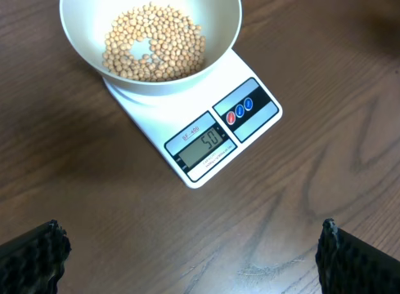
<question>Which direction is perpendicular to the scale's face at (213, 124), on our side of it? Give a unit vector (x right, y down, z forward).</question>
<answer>x=0.20, y=-0.17, z=-0.96</answer>
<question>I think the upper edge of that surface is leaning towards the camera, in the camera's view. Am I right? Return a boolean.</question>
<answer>False</answer>
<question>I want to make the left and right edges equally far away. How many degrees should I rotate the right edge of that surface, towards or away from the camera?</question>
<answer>Turn it 15° towards the camera.</answer>
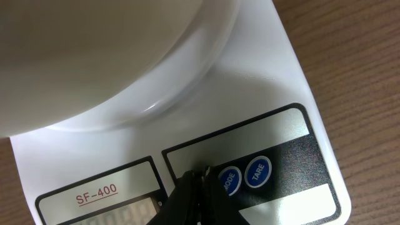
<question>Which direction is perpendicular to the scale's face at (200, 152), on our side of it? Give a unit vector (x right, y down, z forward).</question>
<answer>x=-0.11, y=0.03, z=-0.99</answer>
